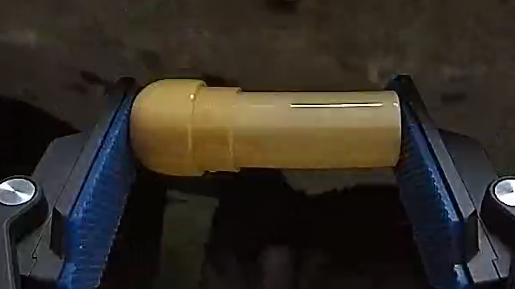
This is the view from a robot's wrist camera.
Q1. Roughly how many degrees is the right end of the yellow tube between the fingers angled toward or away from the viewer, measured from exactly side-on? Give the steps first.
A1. Ends: right <400, 133>; left <130, 121>
Axis, left to right (right, down, forward): (1.00, 0.05, -0.02)
Result: 1° toward the viewer.

